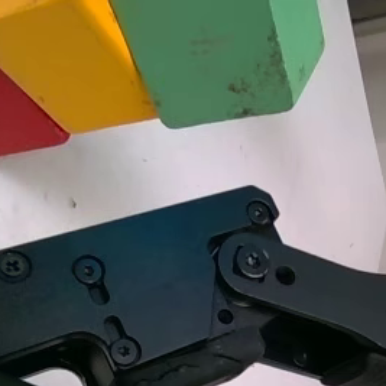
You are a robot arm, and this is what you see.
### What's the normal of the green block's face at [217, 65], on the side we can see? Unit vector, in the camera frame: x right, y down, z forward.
(-0.18, 0.68, -0.71)

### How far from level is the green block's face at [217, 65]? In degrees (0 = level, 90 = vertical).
83°

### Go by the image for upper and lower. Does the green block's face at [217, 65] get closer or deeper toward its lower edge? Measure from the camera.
deeper

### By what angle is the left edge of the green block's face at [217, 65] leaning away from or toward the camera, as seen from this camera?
away from the camera by 11°

